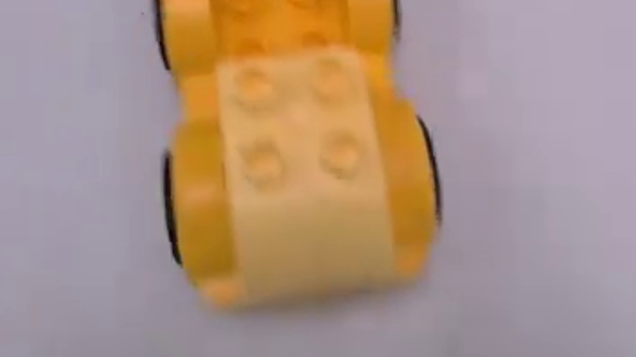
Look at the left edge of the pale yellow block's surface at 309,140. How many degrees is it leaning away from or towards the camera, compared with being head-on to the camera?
0 degrees
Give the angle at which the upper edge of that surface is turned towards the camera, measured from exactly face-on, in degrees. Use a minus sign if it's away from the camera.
-19
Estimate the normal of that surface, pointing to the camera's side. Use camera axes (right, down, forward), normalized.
[0.01, -0.27, -0.96]
